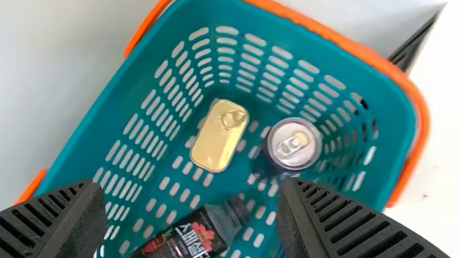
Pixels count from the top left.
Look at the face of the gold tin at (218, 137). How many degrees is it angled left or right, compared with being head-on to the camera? 2° right.
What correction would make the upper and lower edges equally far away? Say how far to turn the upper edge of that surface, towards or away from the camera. Turn it 14° towards the camera.
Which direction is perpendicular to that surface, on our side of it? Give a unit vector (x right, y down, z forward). x=0.07, y=-0.27, z=-0.96
